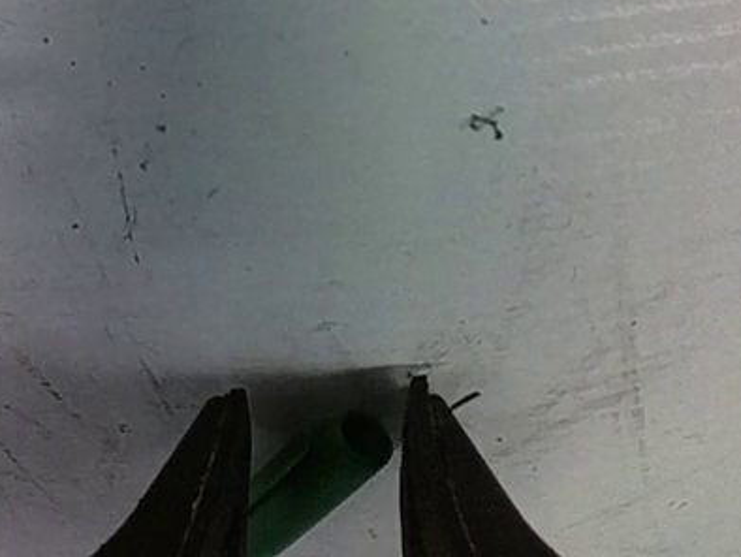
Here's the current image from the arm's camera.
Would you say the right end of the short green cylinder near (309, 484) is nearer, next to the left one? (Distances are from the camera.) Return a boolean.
true

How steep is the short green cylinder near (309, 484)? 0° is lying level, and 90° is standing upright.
18 degrees

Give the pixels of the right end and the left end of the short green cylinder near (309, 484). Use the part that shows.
(377, 419) and (239, 547)

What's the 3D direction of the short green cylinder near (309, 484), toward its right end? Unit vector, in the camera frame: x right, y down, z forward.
[0.65, -0.74, -0.18]

